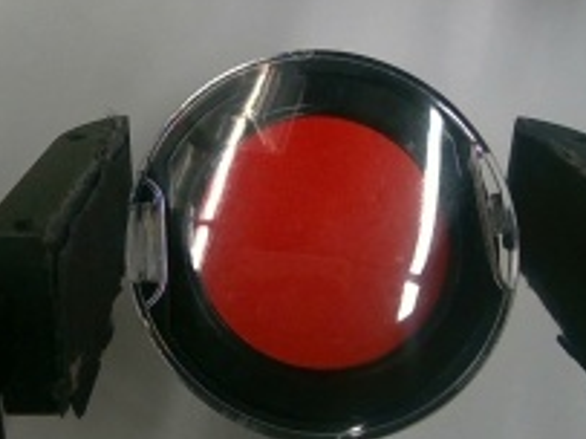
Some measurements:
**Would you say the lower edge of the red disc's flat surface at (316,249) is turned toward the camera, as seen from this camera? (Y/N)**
Y

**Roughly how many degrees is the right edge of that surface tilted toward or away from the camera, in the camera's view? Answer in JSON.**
{"direction": "away", "degrees": 5}

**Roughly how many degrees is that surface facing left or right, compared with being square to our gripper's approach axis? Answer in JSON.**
{"direction": "right", "degrees": 1}

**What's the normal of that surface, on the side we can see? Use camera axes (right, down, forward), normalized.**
(0.05, -0.20, -0.98)

